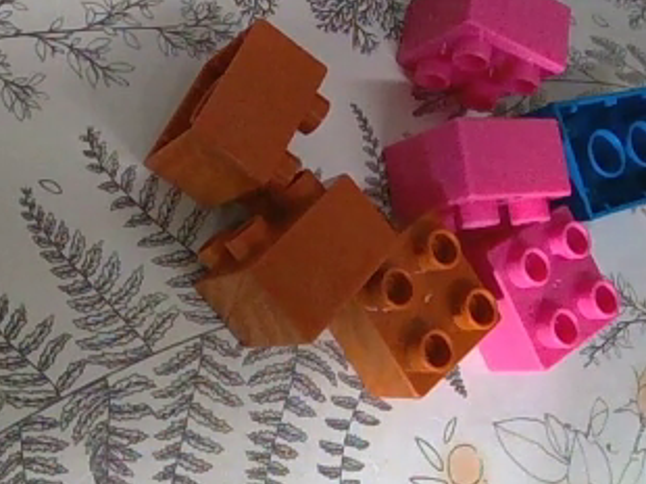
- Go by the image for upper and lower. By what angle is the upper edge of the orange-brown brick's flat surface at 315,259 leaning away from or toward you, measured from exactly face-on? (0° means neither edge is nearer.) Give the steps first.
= Normal (right, down, forward): x=0.46, y=-0.15, z=-0.88
Result: away by 9°
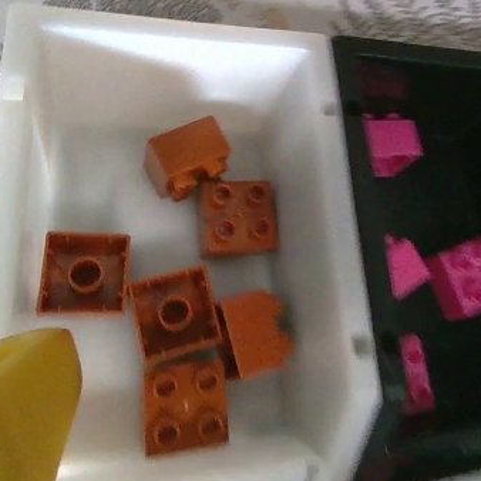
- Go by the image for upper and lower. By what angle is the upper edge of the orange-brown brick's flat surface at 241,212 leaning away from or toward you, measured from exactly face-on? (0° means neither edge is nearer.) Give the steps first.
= Normal (right, down, forward): x=0.18, y=-0.25, z=-0.95
Result: away by 18°
